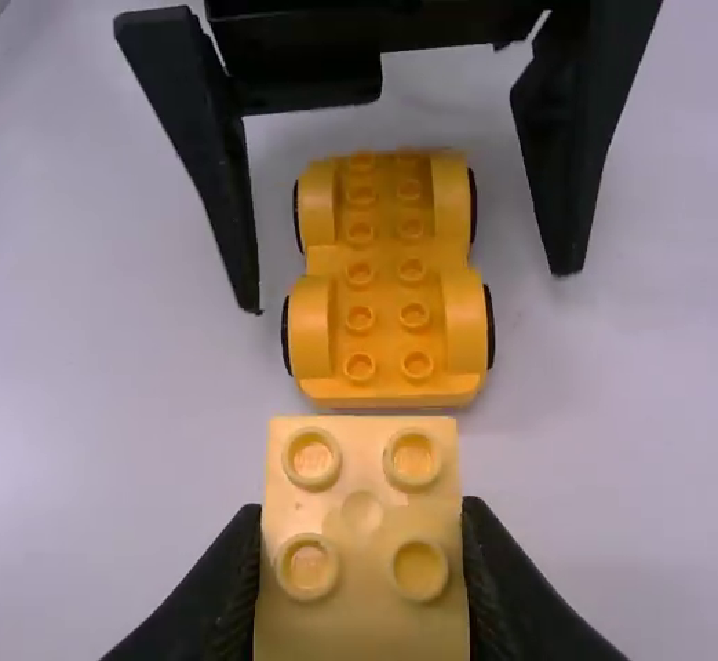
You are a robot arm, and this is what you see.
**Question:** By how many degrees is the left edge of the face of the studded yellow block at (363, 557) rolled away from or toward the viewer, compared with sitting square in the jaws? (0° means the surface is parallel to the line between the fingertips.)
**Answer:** Away by 1 deg.

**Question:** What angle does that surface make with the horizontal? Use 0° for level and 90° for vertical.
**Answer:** 8 deg.

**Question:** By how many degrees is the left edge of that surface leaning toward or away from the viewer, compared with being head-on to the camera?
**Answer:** Away by 1 deg.

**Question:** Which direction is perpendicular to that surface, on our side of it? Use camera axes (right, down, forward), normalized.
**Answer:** (-0.03, -0.39, -0.92)

